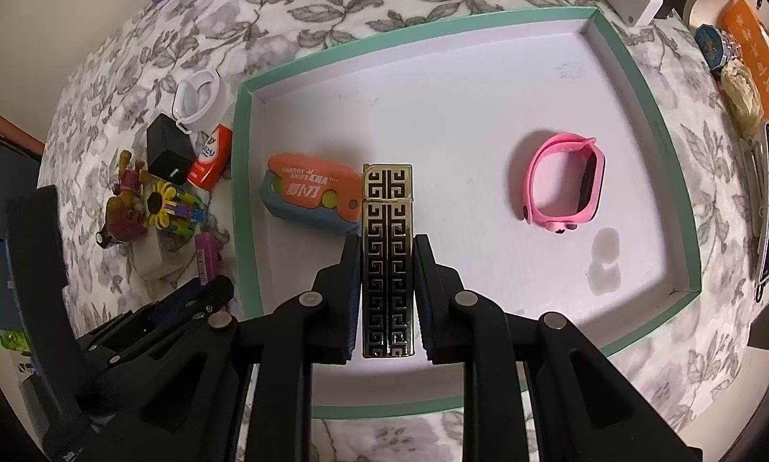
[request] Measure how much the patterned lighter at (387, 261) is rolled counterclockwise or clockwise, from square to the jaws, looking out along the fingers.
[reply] CCW by 2 degrees
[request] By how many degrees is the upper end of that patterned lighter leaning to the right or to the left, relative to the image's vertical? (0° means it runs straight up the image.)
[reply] Left by 1 degree
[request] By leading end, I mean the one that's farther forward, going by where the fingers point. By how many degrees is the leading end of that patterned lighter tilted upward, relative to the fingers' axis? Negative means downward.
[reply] 61
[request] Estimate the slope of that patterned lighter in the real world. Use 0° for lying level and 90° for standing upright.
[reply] 3 degrees
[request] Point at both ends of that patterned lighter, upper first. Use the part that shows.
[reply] (385, 164) and (390, 357)
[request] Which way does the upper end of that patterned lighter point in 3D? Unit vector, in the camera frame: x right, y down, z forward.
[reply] [-0.02, -1.00, 0.03]
